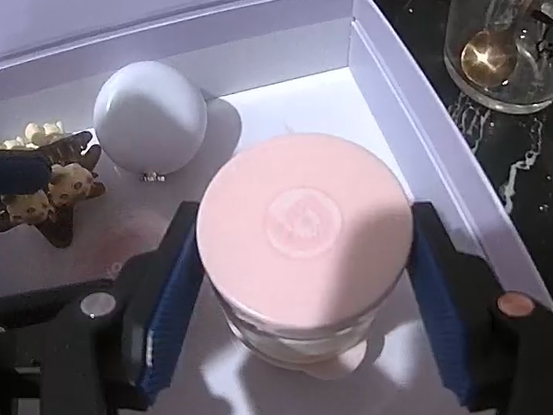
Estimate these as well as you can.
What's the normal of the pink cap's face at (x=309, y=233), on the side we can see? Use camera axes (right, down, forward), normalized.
(-0.07, -0.44, -0.89)
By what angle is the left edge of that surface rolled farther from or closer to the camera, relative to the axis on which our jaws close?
Farther from the camera by 1°
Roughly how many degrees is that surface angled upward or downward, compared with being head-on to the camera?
Upward by 23°
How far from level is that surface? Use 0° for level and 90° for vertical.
2°
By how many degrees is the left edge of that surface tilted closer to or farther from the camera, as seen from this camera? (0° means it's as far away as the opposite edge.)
Farther from the camera by 1°
